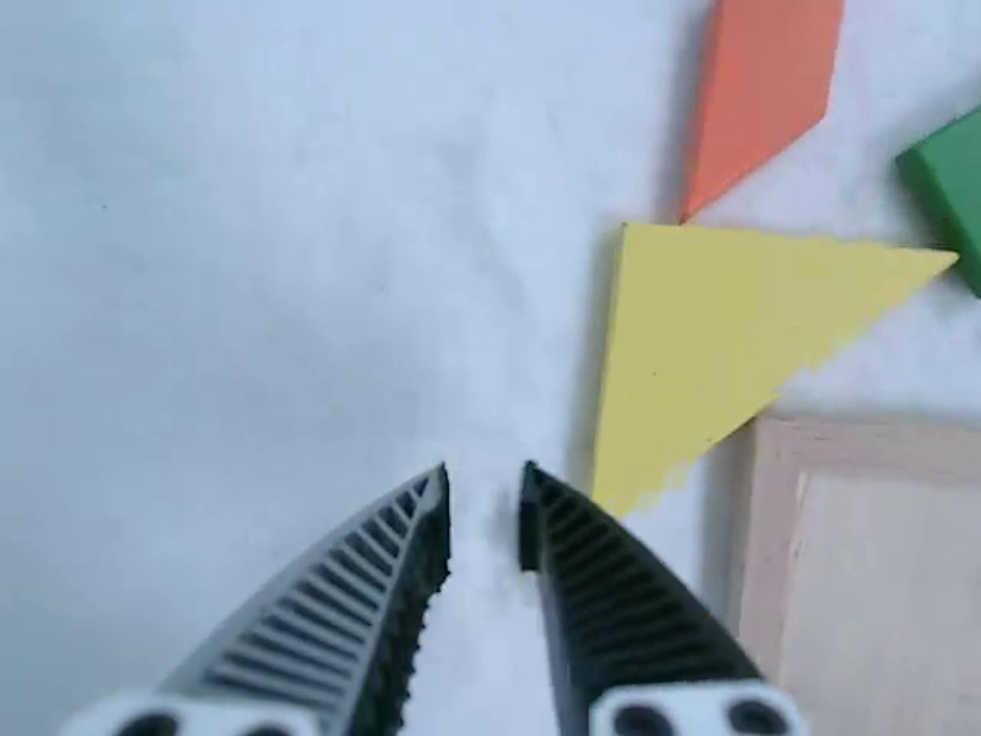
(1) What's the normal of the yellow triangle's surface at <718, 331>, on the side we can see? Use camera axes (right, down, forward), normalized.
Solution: [-0.07, 0.08, -0.99]
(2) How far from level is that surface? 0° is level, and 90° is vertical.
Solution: 2 degrees
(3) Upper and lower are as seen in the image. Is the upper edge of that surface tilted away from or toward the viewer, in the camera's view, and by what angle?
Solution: 2 degrees toward the viewer
